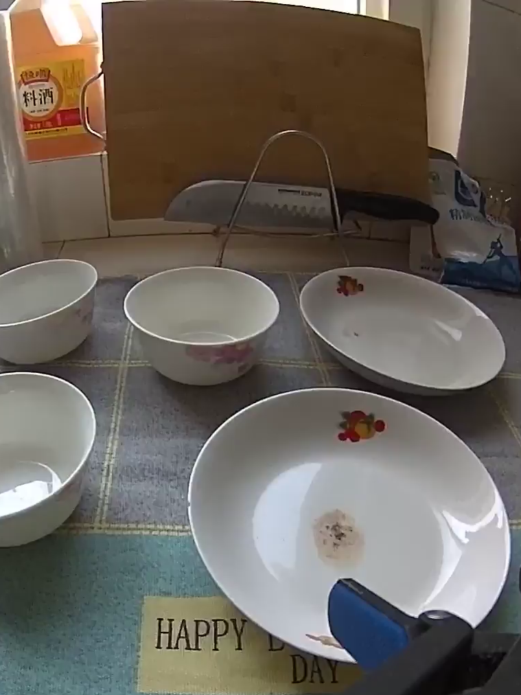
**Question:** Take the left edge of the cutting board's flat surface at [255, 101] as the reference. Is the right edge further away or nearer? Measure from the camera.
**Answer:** further away

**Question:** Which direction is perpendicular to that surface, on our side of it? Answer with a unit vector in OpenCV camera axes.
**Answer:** [0.21, 0.28, -0.94]

